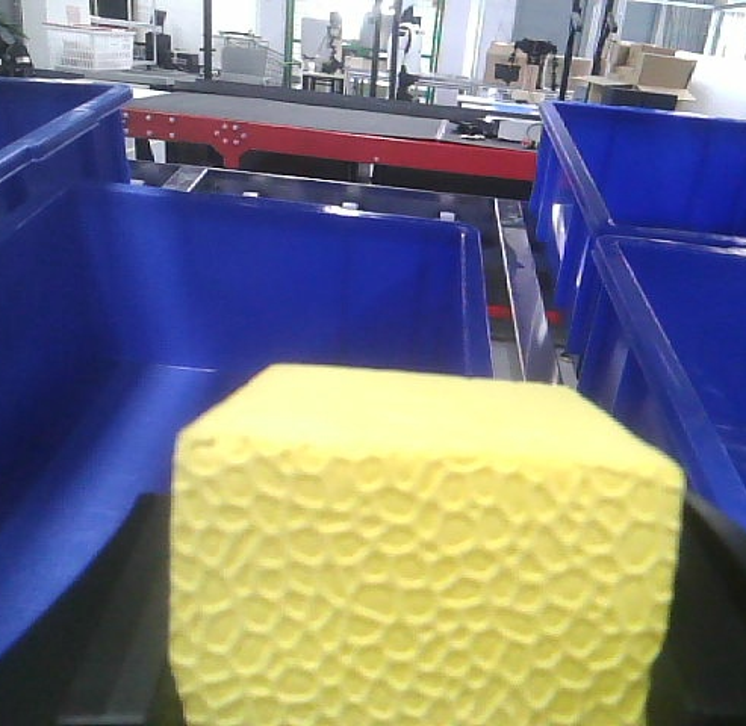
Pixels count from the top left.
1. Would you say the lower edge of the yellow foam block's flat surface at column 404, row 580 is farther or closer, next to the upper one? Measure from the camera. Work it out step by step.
Normal (right, down, forward): (0.03, 0.27, -0.96)
Result: Farther
